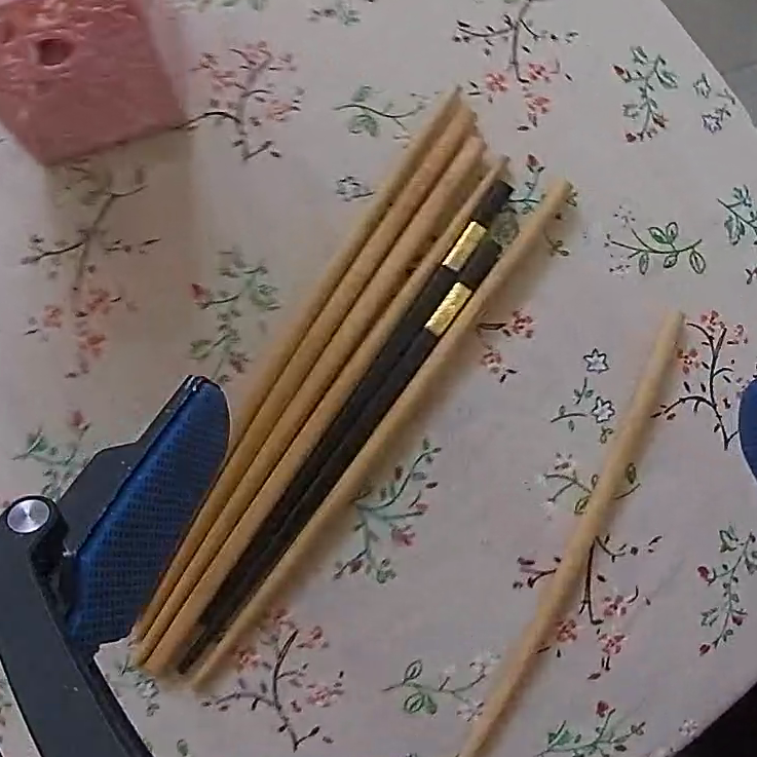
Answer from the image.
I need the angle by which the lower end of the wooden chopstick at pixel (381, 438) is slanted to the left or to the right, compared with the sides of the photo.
36° left
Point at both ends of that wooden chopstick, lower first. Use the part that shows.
(196, 685) and (565, 180)
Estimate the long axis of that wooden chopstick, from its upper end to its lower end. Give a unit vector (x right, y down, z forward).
x=-0.59, y=0.80, z=-0.09
